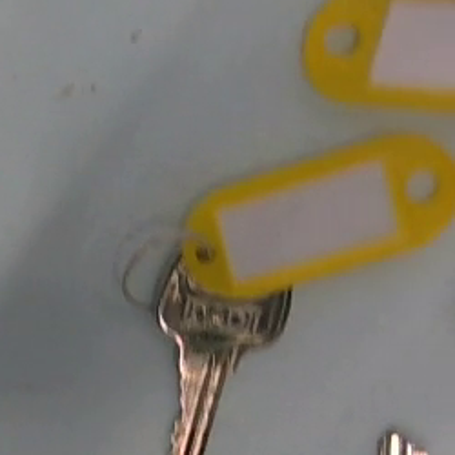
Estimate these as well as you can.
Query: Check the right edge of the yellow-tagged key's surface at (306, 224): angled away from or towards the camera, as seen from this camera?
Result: Away
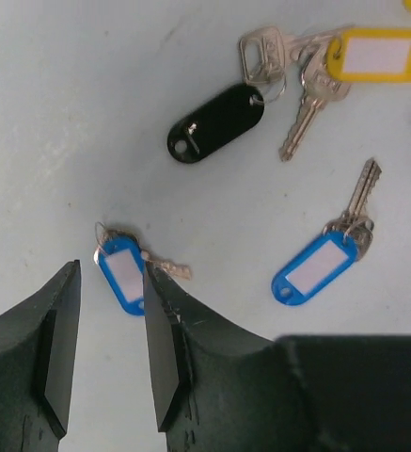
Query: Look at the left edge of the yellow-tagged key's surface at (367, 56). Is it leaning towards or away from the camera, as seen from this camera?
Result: Towards
